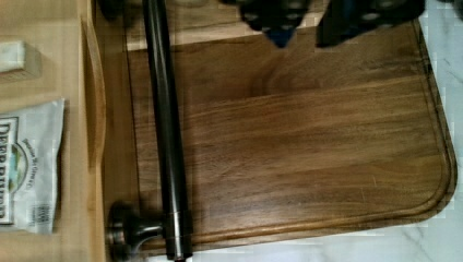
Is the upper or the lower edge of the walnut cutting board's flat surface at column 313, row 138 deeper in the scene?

Upper.

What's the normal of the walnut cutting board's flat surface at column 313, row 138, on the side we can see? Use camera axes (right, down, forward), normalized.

(-0.05, -0.21, -0.98)

